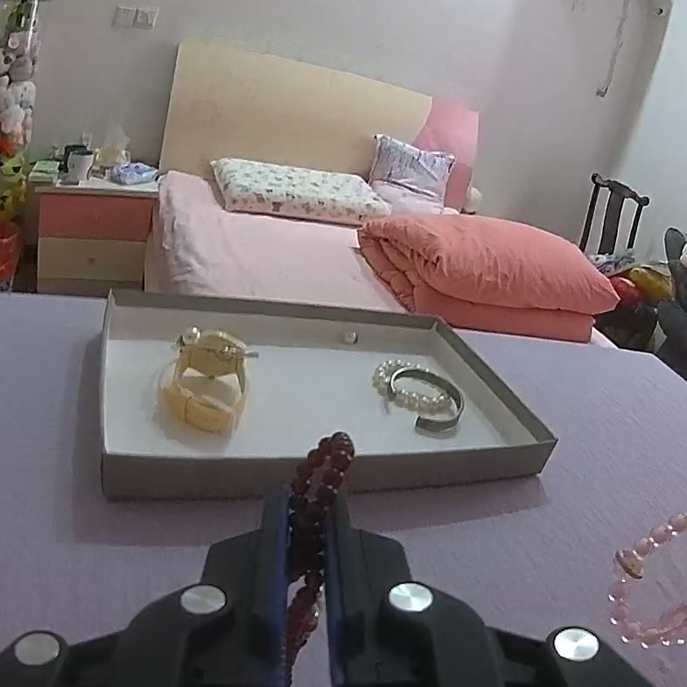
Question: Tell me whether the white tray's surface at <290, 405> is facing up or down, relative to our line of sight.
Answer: Up.

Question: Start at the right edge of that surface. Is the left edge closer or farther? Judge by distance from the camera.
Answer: Closer.

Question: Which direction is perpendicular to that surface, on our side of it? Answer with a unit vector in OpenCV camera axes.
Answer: (0.26, -0.85, -0.45)

